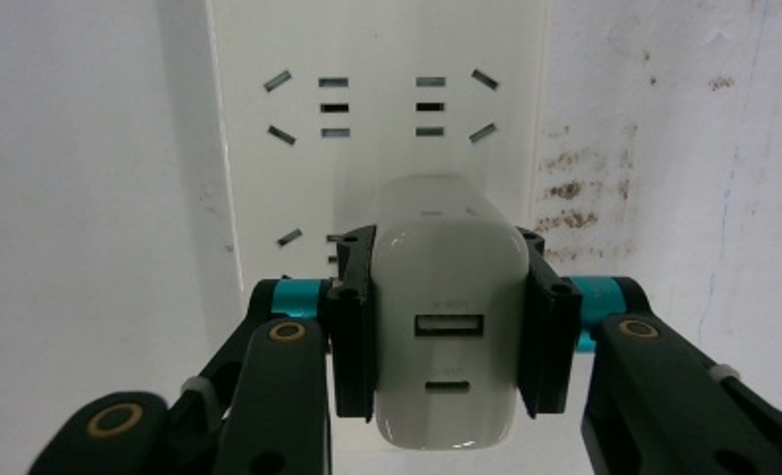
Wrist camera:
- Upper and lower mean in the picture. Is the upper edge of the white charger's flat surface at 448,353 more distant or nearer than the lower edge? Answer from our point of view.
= Nearer
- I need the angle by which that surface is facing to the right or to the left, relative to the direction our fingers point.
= To the right by 1°
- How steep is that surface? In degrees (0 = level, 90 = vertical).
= 2°
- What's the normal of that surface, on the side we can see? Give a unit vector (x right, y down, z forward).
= (0.01, 0.30, -0.95)
